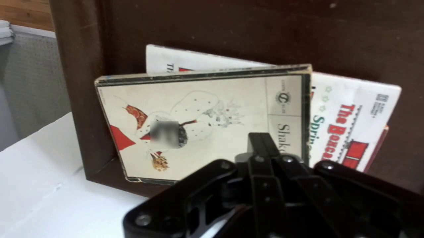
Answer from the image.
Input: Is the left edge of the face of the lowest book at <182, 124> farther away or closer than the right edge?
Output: farther away
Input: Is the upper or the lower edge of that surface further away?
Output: the lower edge
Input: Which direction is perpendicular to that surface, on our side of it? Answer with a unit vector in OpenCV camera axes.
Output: x=-0.25, y=0.44, z=-0.86
